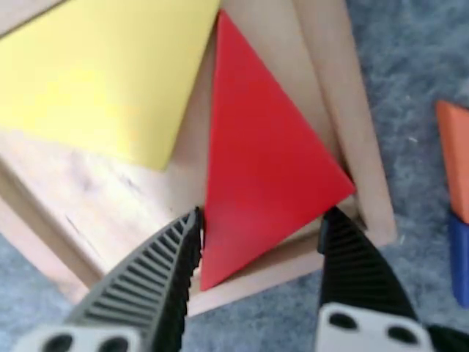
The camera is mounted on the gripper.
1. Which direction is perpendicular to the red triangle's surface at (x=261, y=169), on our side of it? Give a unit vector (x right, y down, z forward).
x=0.01, y=0.49, z=-0.87
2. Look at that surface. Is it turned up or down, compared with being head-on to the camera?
Down
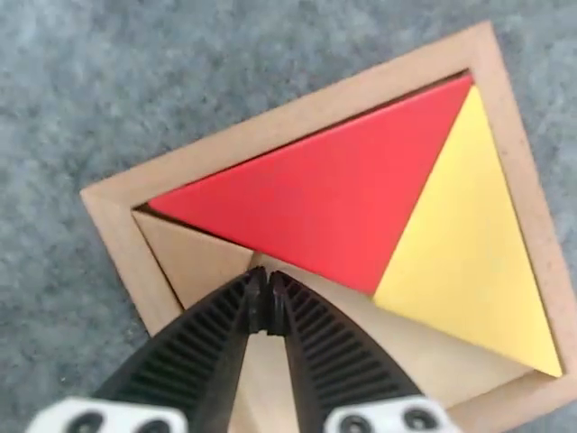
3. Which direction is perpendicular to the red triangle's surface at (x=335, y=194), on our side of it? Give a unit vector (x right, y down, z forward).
x=0.08, y=0.15, z=-0.99
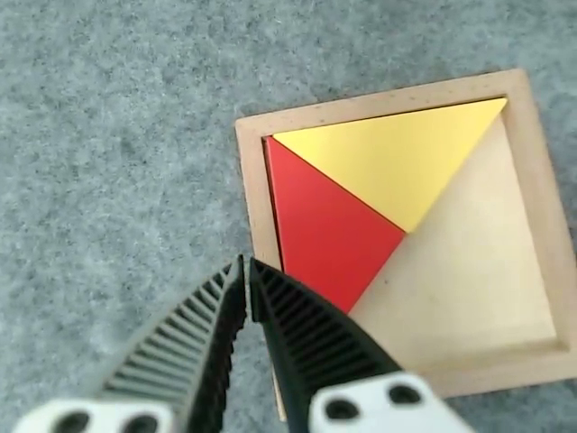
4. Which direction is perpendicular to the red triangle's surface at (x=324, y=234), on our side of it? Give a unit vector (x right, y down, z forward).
x=-0.06, y=-0.14, z=-0.99
